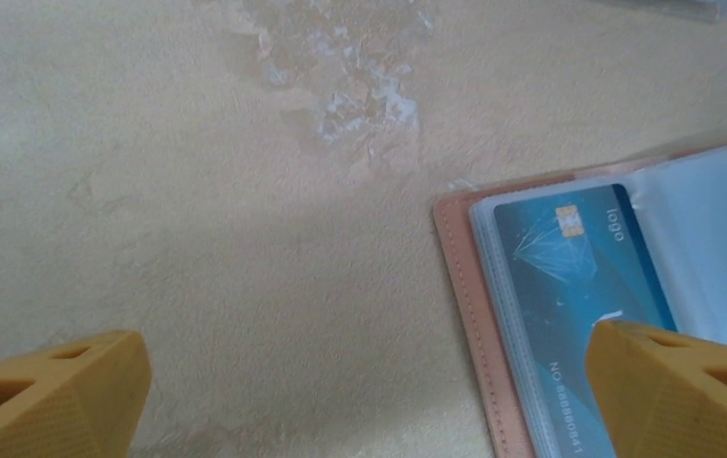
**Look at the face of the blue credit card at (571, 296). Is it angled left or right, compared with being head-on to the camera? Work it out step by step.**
Normal (right, down, forward): (0.09, -0.17, -0.98)
Result: Right.

